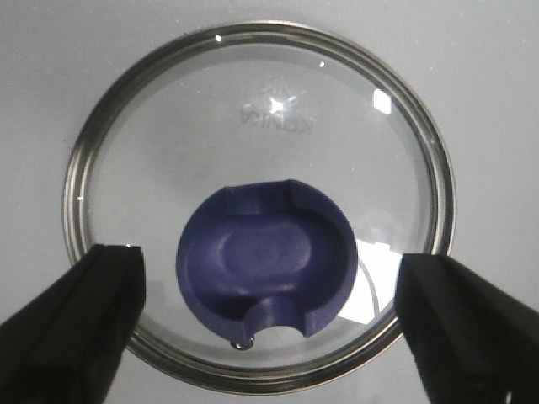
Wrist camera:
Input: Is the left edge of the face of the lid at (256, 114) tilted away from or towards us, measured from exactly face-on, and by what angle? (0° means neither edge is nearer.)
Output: 0°
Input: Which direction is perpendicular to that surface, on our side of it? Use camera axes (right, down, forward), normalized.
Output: x=0.03, y=0.25, z=-0.97
